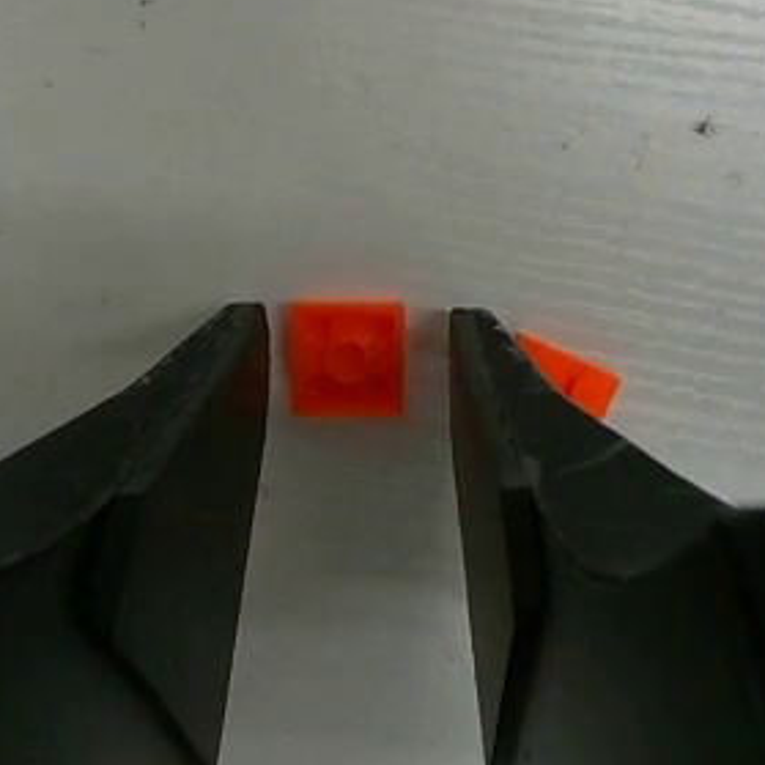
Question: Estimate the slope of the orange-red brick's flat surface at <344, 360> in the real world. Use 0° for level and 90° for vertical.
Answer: 0°.

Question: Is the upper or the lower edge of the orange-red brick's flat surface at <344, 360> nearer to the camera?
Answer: The upper edge.

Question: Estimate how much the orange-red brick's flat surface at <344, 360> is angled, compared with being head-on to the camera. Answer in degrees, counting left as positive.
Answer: 2

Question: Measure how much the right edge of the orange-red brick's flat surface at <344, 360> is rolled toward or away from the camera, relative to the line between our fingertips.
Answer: Away from the camera by 2°.

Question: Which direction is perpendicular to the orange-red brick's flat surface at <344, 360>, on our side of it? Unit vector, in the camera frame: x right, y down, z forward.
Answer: (0.00, 0.20, -0.98)

